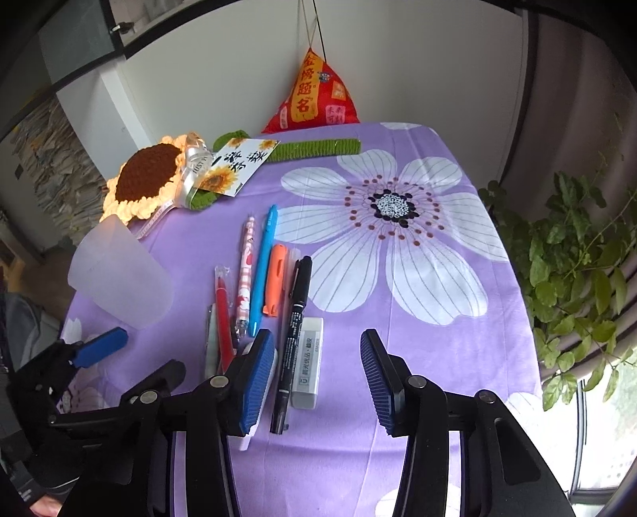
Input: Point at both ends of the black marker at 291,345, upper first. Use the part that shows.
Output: 307,255 and 276,434
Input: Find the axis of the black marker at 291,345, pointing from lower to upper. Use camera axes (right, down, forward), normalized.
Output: x=0.11, y=-0.77, z=0.63
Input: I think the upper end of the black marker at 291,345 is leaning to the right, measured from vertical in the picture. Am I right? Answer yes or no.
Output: Yes
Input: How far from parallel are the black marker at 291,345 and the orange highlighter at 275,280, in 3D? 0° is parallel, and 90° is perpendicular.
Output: 8 degrees
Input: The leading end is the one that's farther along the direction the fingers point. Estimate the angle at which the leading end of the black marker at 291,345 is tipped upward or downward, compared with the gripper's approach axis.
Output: 39 degrees up
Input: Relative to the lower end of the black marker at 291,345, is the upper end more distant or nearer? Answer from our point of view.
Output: More distant
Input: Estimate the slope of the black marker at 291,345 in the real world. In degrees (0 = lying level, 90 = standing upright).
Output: 4 degrees
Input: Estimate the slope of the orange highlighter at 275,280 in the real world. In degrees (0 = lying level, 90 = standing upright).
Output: 4 degrees
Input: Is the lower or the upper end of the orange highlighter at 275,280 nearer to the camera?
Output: Lower
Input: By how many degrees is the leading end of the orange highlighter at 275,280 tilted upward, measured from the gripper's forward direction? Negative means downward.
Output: 46
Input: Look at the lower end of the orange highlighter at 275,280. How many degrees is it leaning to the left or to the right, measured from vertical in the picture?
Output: 8 degrees left
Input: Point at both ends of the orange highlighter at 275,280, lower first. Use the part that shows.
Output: 270,316 and 280,244
